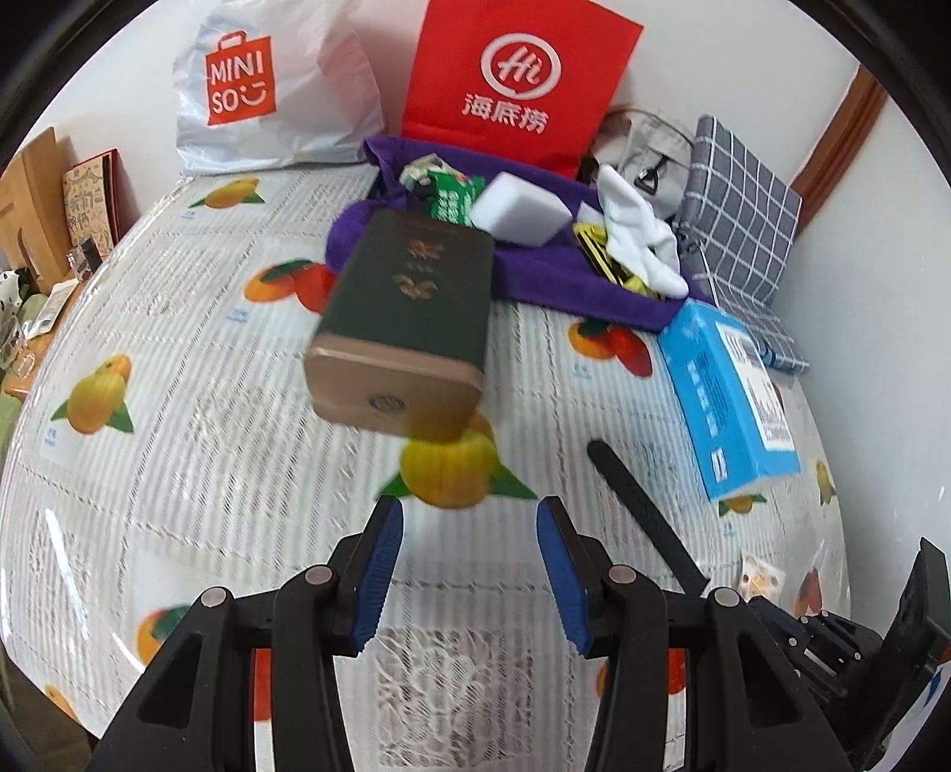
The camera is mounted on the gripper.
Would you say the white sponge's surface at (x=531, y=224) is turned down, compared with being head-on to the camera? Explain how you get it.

Normal (right, down, forward): (0.43, 0.83, -0.35)
Result: yes

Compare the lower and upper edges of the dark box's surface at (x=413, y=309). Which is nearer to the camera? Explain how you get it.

Normal (right, down, forward): (0.26, -0.52, -0.81)
Result: lower

